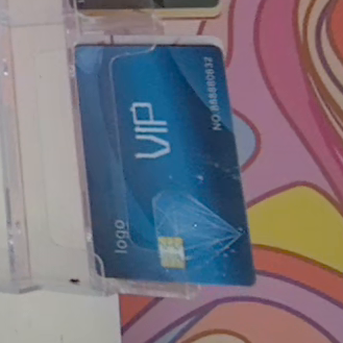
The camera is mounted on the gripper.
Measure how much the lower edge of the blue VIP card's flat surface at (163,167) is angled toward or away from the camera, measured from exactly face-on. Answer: 2° toward the camera
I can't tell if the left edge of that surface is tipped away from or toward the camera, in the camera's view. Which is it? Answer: Toward the camera
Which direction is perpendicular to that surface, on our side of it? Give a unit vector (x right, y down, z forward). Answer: (0.34, -0.04, -0.94)
